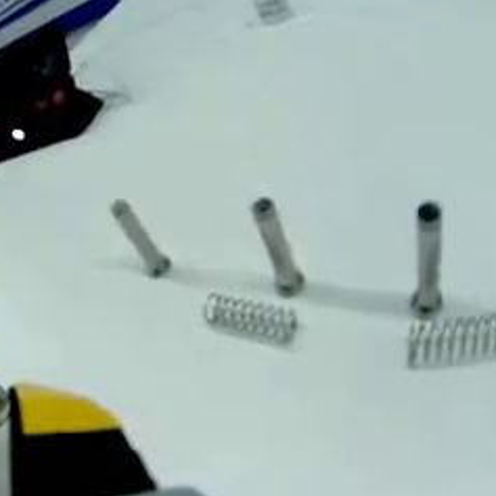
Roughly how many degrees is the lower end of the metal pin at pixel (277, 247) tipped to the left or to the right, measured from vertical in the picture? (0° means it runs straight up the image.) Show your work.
Ends: lower (293, 295); upper (259, 199)
Result: to the right by 20°
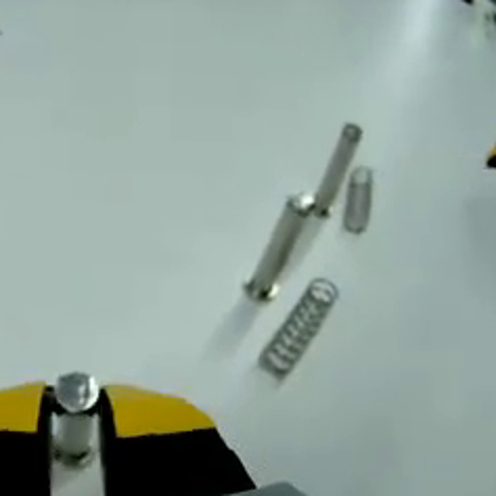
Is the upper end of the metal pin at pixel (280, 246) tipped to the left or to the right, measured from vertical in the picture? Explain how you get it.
Ends: upper (304, 193); lower (254, 299)
Result: to the right
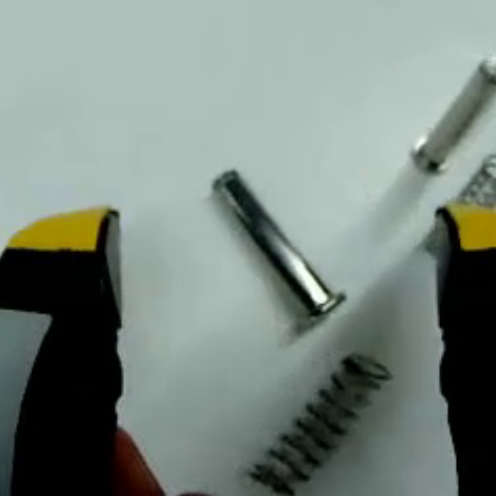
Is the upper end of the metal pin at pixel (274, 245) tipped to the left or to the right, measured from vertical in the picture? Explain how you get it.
Ends: upper (222, 174); lower (329, 313)
Result: to the left
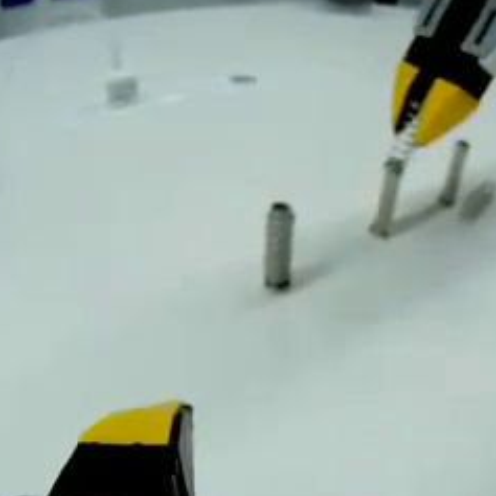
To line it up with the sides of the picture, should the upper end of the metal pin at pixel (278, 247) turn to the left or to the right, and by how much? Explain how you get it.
Ends: upper (282, 204); lower (275, 290)
Result: turn it to the left by 4°
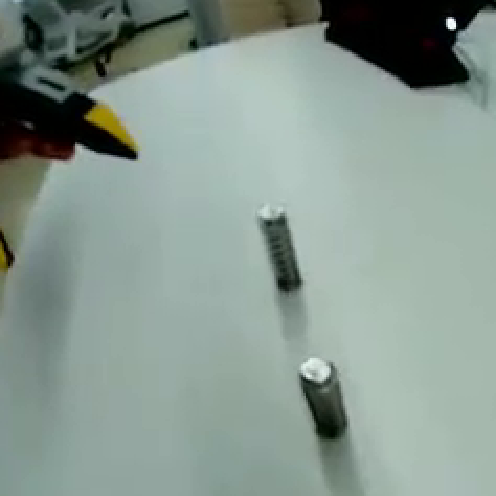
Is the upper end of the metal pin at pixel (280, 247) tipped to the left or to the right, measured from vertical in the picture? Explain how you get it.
Ends: upper (269, 205); lower (292, 289)
Result: to the left
